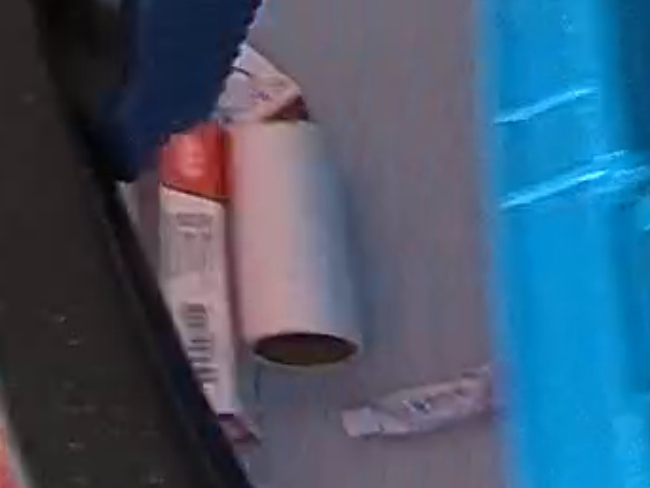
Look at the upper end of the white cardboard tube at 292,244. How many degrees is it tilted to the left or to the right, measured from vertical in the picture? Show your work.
Ends: upper 281,120; lower 308,367
Result: to the left by 6°
